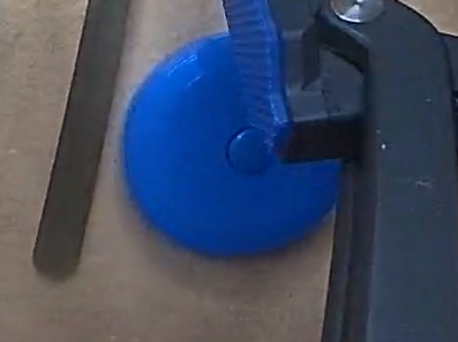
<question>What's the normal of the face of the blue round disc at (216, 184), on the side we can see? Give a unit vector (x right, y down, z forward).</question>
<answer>x=0.23, y=0.27, z=-0.94</answer>
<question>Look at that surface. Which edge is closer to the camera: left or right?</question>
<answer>The left edge.</answer>
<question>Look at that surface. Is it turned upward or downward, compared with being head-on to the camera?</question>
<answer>Downward.</answer>
